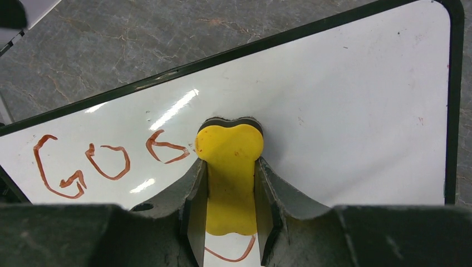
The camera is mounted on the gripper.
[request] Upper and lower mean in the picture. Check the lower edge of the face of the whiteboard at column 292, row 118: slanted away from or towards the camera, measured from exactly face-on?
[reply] away from the camera
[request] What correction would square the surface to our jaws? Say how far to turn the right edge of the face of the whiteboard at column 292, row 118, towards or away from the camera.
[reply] turn it towards the camera by 3 degrees
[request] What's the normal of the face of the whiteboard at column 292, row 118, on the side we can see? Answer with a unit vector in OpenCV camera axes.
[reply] [0.05, 0.45, -0.89]
